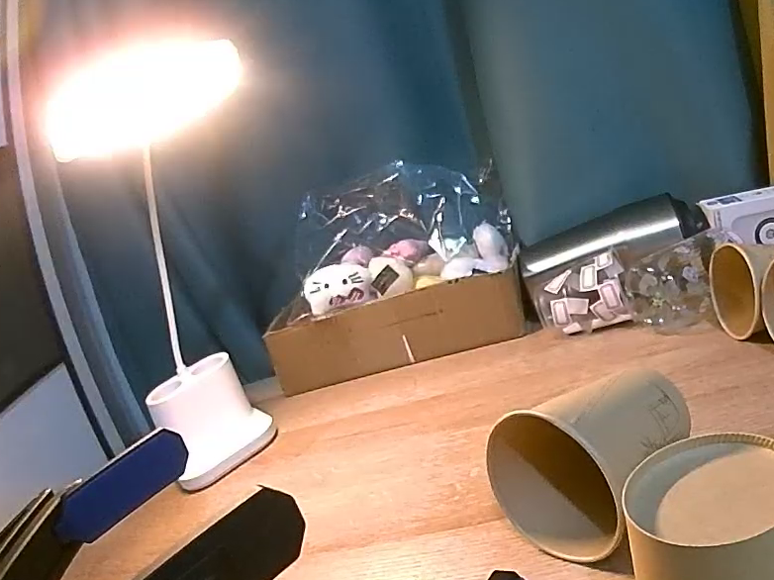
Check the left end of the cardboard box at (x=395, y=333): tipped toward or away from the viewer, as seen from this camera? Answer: away from the viewer
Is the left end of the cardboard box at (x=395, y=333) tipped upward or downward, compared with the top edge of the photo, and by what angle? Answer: downward by 15 deg
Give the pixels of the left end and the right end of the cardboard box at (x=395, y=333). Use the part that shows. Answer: (x=271, y=368) and (x=522, y=302)
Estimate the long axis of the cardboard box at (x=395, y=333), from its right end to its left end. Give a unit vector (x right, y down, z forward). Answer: [-0.93, 0.23, 0.29]
